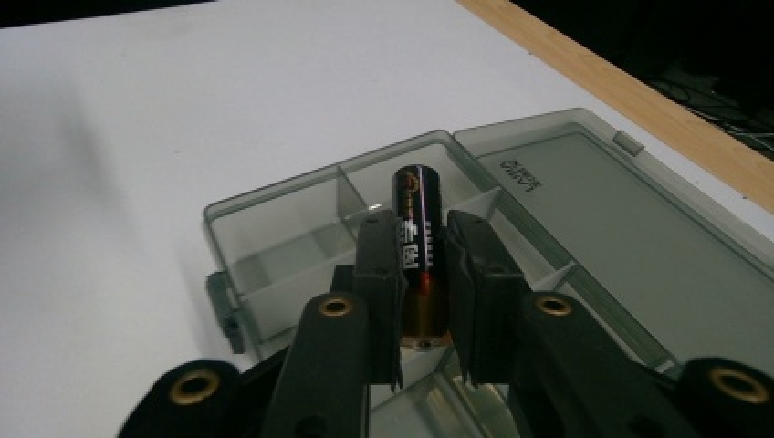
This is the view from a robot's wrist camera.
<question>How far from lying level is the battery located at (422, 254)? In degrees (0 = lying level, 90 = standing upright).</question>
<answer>7°.</answer>
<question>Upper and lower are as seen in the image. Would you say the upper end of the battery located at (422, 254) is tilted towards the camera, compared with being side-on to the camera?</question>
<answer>No.</answer>
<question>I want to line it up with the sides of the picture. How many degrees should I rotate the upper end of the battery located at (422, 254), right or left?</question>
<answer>Turn it right by 4°.</answer>
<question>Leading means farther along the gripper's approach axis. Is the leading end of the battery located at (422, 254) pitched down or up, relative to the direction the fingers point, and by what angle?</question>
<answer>Up by 42°.</answer>
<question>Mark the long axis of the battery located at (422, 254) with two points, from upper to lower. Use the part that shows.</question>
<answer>(416, 164) and (428, 347)</answer>
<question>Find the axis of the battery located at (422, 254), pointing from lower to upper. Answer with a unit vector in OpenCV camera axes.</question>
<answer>x=-0.02, y=-0.86, z=0.52</answer>
